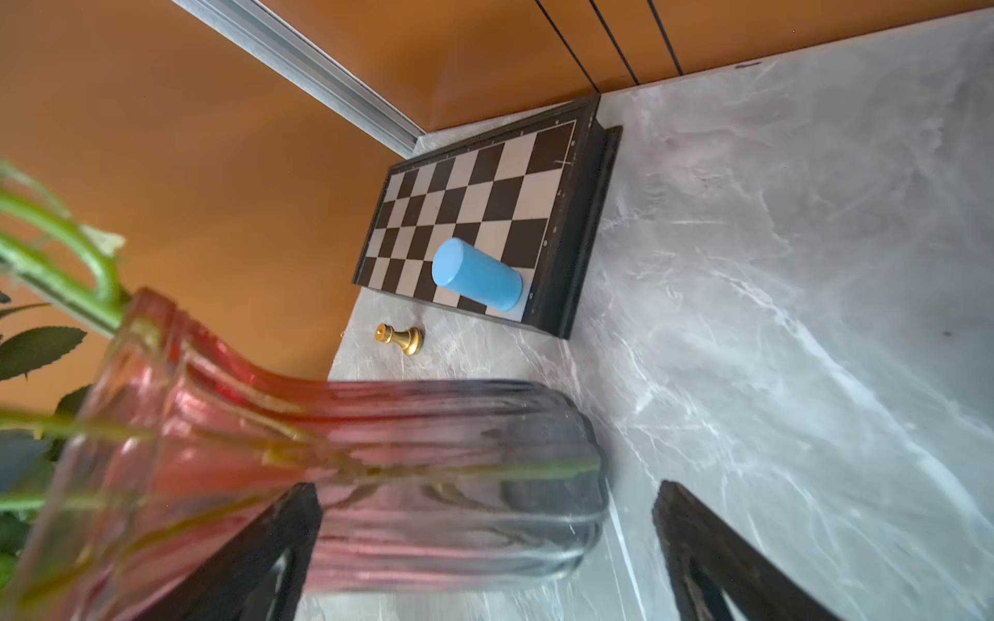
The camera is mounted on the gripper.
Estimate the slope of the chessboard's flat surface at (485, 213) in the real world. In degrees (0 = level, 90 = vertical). 0 degrees
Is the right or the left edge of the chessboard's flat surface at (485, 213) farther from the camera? the left edge
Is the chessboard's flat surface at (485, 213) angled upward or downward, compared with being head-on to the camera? upward
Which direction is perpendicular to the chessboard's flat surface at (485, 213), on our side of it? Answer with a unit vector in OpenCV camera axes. x=-0.66, y=-0.27, z=-0.70
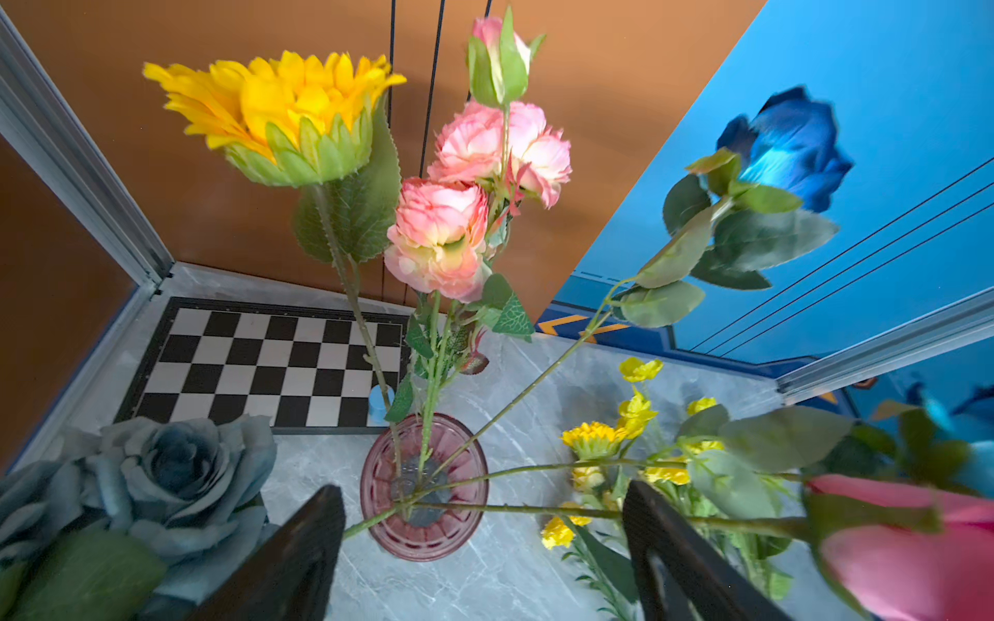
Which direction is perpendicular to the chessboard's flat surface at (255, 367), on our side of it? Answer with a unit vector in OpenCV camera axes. x=0.28, y=-0.52, z=-0.81
